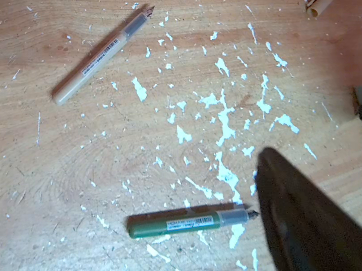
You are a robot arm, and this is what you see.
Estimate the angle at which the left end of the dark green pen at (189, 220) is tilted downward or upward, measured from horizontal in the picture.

8° down.

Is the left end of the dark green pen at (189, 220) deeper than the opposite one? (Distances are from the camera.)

No.

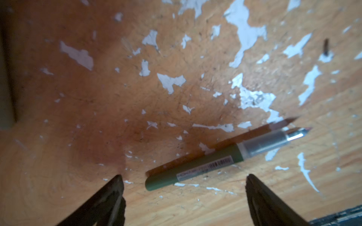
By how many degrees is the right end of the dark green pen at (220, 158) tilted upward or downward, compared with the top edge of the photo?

20° up.

